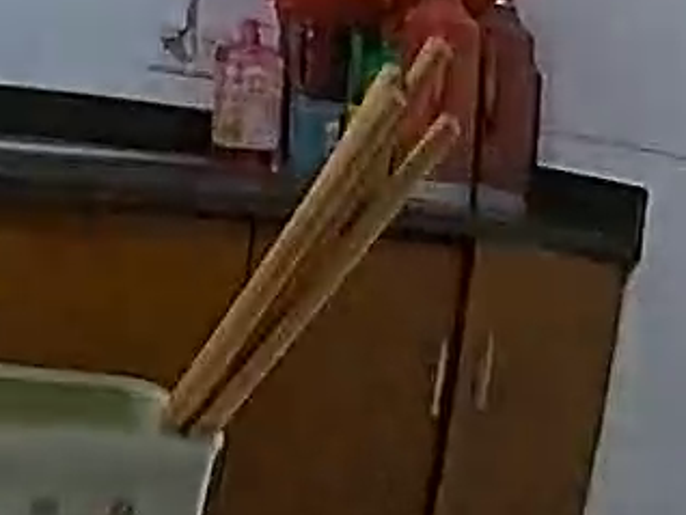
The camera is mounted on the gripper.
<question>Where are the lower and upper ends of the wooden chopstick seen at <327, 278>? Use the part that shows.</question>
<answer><194, 439> and <453, 114></answer>
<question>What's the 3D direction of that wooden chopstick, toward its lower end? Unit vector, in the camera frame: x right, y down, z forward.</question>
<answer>[-0.64, 0.76, 0.14]</answer>
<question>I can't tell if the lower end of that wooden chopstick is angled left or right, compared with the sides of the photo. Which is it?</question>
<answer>left</answer>
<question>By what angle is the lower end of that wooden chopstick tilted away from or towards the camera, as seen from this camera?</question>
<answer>away by 9°</answer>
